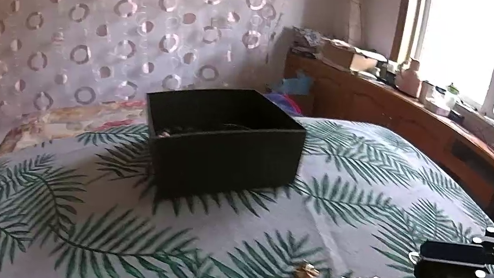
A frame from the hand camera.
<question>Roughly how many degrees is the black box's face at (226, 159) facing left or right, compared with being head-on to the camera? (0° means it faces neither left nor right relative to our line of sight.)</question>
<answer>Right by 19°</answer>
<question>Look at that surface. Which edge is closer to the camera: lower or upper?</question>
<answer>Upper</answer>
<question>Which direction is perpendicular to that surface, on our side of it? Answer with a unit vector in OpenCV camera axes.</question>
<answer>x=0.33, y=0.45, z=-0.83</answer>
